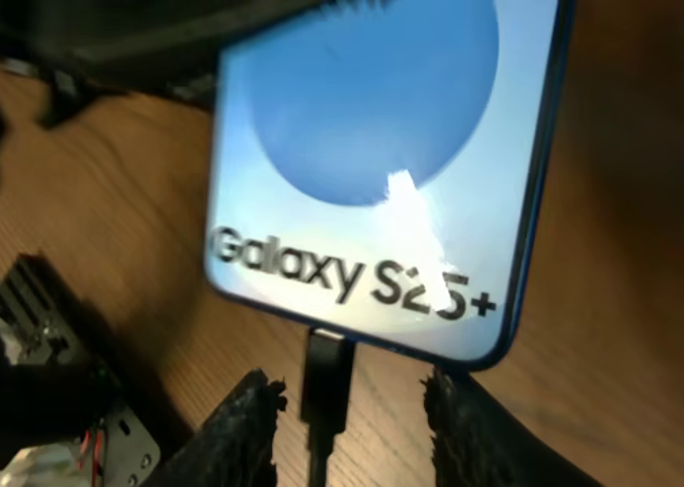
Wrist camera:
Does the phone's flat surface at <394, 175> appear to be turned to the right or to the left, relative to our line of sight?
to the left
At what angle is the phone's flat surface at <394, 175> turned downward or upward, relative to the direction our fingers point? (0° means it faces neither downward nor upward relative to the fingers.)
20 deg upward
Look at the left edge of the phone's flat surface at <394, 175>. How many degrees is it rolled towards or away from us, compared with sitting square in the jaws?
26 deg away from us
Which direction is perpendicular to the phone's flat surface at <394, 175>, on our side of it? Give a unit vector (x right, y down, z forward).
[-0.43, 0.07, -0.90]
